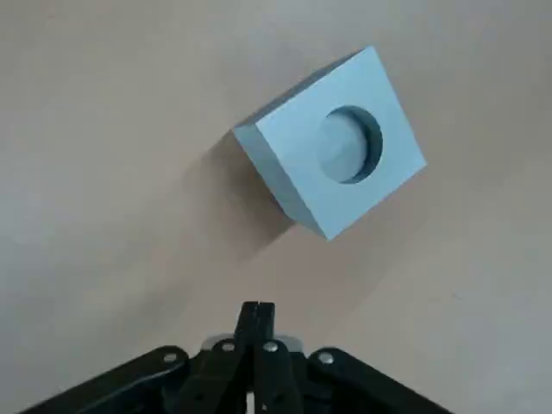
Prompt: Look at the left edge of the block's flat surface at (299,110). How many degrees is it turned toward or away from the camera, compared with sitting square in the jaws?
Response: Toward the camera by 18°

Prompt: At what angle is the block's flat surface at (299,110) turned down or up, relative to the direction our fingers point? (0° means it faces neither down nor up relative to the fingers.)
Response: Down by 3°

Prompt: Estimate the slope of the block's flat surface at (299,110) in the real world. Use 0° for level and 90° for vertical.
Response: 2°

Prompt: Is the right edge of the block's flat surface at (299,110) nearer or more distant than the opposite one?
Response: More distant

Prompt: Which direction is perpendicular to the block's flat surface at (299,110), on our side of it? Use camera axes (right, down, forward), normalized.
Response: x=0.29, y=0.15, z=-0.94

